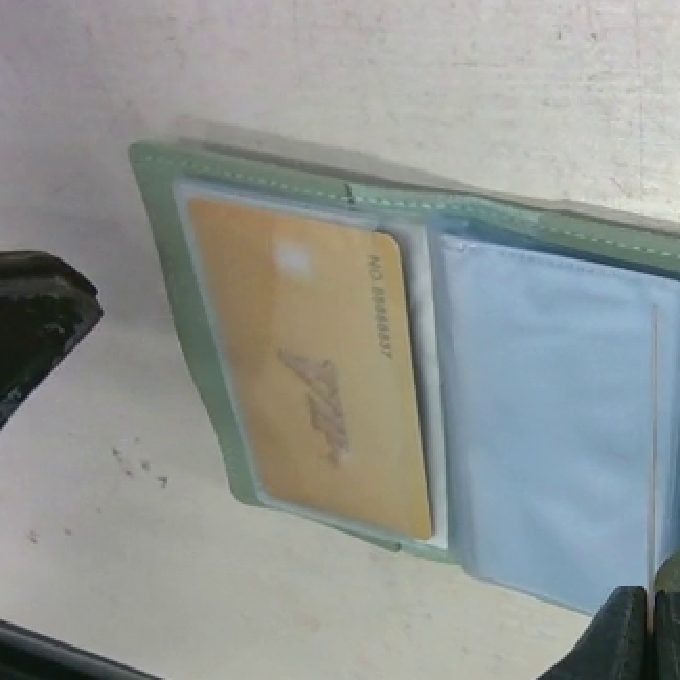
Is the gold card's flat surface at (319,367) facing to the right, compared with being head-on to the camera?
no
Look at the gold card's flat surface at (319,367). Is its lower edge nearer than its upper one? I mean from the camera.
no
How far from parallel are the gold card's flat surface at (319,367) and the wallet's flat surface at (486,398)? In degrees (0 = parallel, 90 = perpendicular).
2 degrees
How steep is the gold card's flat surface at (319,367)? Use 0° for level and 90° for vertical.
2 degrees
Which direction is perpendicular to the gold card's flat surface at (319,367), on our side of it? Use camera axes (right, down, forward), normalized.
(-0.59, 0.42, -0.69)
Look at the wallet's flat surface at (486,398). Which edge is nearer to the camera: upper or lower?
upper
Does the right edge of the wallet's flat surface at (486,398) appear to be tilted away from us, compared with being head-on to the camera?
no
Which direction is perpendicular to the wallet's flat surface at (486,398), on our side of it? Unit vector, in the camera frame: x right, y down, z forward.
(-0.62, 0.39, -0.68)
